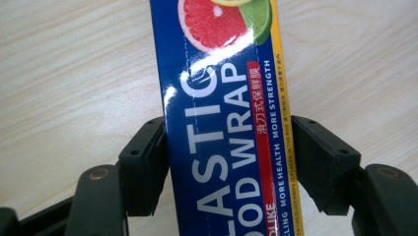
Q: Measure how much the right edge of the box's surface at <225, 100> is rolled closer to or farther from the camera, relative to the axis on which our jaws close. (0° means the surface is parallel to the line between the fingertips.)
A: farther by 1°
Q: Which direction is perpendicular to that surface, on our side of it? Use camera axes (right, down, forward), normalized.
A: [0.02, -0.01, -1.00]
